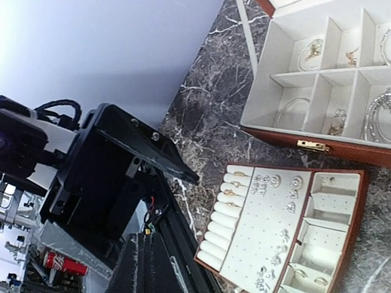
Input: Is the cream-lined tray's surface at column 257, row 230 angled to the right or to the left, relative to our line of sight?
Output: Left.
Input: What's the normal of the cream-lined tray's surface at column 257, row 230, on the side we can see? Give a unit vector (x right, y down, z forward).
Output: x=-0.79, y=-0.33, z=-0.51
